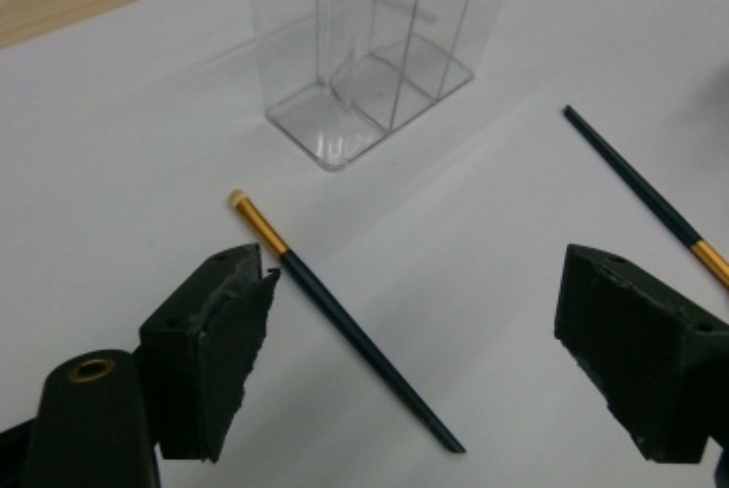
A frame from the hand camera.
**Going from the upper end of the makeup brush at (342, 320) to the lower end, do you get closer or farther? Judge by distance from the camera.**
closer

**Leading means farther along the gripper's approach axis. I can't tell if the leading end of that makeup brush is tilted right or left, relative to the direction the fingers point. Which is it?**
left

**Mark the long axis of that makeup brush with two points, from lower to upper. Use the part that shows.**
(460, 456) and (231, 192)

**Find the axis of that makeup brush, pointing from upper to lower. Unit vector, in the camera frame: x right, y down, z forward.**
(0.66, 0.69, -0.31)

